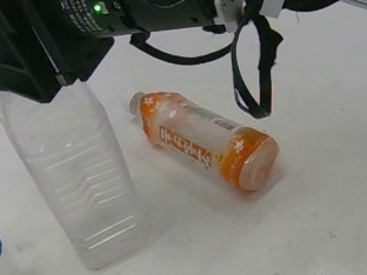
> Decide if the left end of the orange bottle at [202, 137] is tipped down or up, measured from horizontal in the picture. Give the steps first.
Ends: left [131, 99]; right [271, 173]
Result: up
